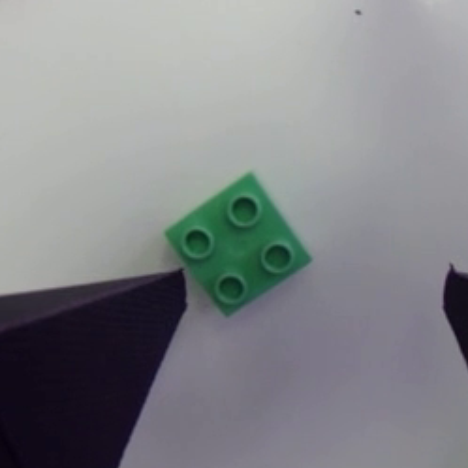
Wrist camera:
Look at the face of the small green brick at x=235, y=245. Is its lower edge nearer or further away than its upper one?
further away
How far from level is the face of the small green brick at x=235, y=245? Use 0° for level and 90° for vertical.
2 degrees
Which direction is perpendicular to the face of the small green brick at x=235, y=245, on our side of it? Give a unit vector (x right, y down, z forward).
x=-0.10, y=0.19, z=-0.98
